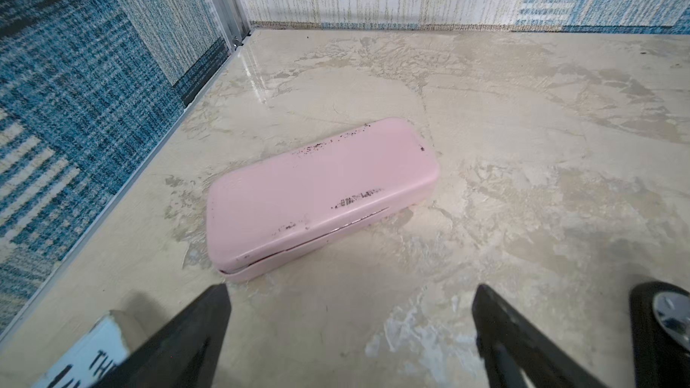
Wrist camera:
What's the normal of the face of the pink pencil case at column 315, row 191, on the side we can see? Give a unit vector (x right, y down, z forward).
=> [-0.07, -0.52, -0.85]
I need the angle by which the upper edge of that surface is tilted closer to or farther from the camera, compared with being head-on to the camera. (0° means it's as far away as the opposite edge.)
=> 33 degrees farther from the camera
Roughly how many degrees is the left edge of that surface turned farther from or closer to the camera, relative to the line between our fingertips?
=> 4 degrees farther from the camera
